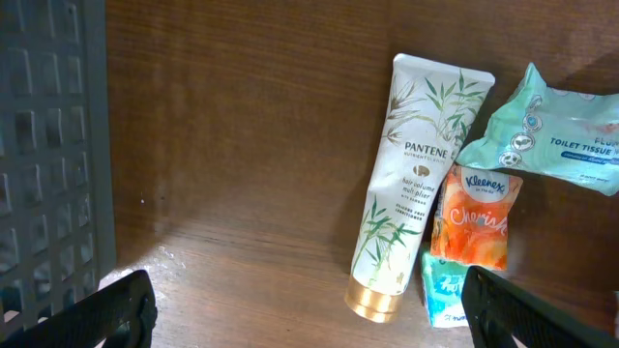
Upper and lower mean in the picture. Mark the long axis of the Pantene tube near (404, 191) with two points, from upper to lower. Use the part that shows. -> (445, 62) and (364, 316)
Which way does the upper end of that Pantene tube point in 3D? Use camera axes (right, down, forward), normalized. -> (0.26, -0.95, -0.15)
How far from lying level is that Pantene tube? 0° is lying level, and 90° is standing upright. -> 7 degrees
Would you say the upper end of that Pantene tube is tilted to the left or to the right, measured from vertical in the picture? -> right
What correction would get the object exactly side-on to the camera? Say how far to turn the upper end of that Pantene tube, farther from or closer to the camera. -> turn it 8 degrees farther from the camera
